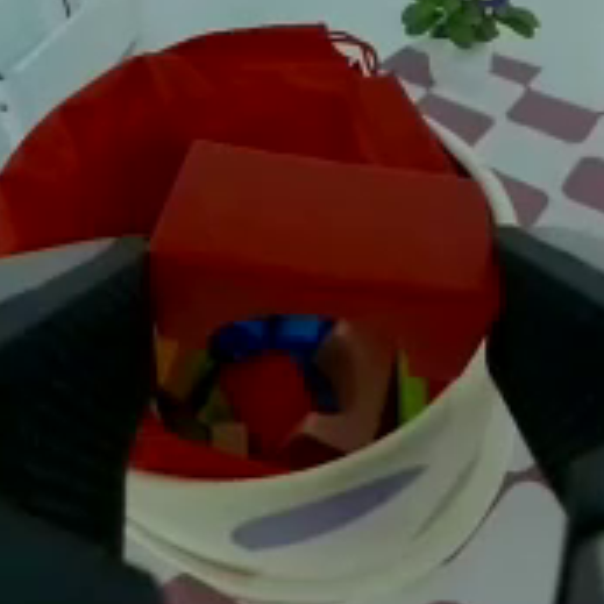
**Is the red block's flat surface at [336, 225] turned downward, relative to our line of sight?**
No

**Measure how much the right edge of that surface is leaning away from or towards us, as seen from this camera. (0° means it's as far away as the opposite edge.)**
6° away from us

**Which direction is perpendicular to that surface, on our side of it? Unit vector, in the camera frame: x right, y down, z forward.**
x=0.05, y=-0.40, z=-0.91

